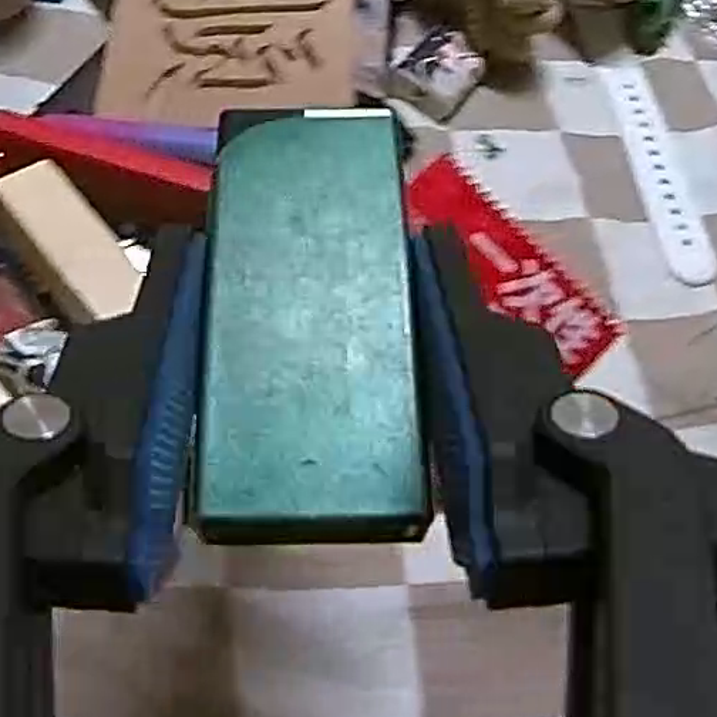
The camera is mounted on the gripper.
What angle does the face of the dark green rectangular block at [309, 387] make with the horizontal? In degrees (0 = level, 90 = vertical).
19°

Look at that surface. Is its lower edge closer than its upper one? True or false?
true

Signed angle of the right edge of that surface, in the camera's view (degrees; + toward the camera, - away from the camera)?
8

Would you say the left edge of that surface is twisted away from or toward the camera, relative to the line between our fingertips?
away from the camera

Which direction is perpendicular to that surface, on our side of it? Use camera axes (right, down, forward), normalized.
x=-0.08, y=-0.45, z=-0.89

